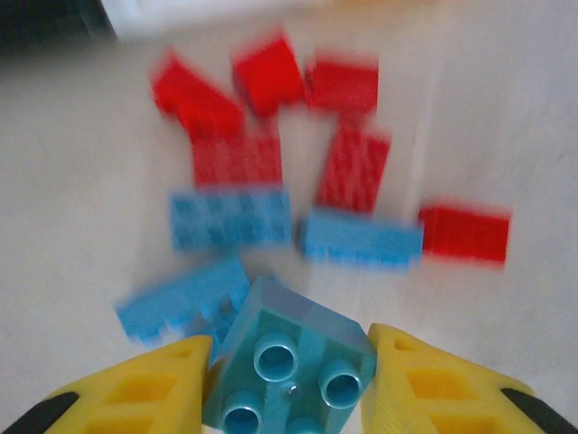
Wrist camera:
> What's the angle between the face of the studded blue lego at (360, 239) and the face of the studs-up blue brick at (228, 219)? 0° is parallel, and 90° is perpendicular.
2°
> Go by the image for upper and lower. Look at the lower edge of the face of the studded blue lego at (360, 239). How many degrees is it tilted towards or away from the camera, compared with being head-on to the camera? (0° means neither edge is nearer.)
0°
